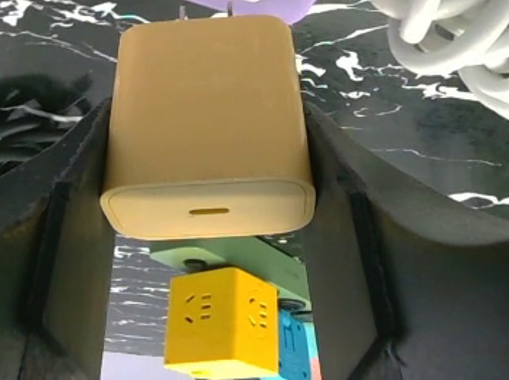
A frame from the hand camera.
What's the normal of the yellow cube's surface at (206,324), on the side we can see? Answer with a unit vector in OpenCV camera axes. (-0.50, -0.31, -0.81)
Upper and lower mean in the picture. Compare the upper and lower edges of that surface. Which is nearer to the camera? lower
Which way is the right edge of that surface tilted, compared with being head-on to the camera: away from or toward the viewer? toward
